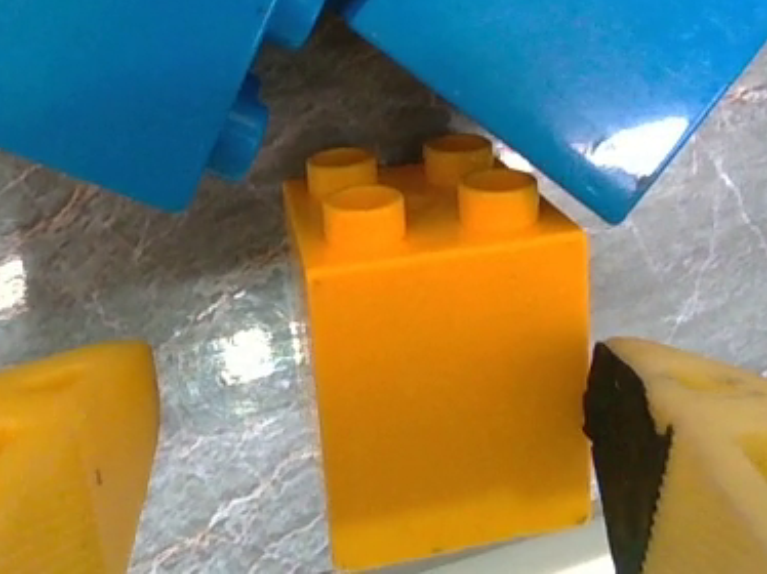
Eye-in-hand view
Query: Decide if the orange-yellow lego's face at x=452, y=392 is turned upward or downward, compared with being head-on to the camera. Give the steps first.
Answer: Normal (right, down, forward): [0.16, 0.41, -0.90]
Result: down
